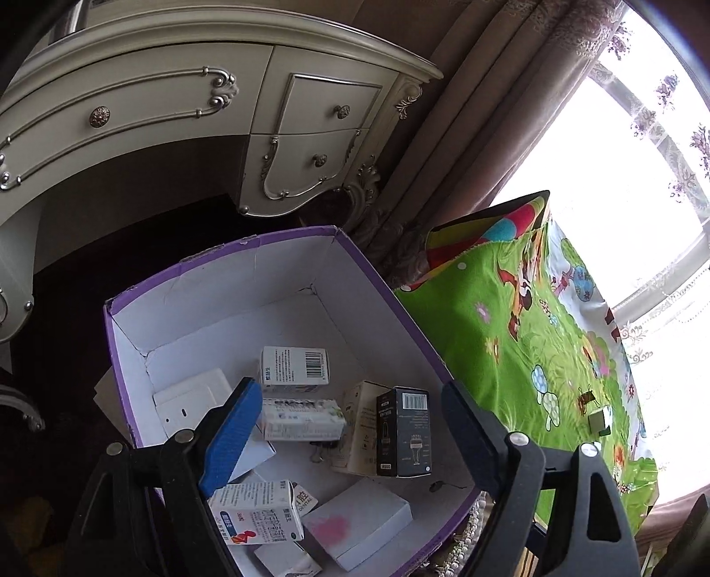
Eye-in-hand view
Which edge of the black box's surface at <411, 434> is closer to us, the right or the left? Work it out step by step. Normal (right, down, forward): x=0.37, y=-0.53, z=-0.77
Result: Left.
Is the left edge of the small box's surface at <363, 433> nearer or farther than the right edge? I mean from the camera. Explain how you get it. Normal (right, down, forward): x=0.30, y=-0.55, z=-0.78
Result: Nearer.
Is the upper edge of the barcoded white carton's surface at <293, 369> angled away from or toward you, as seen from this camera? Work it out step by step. Normal (right, down, forward): x=0.39, y=-0.51, z=-0.76
Result: Away.
